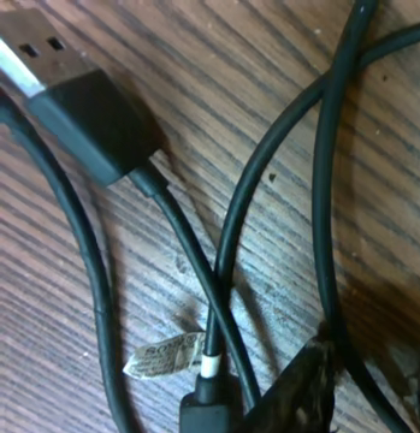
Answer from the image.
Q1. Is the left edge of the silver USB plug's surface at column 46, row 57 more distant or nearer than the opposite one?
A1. Nearer

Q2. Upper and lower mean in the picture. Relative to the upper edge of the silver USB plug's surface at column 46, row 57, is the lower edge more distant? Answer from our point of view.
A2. No

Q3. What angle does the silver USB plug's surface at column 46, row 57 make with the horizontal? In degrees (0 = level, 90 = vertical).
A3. 73°

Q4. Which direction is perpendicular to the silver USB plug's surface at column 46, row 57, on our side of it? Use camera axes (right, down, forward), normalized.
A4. [0.53, -0.47, -0.71]

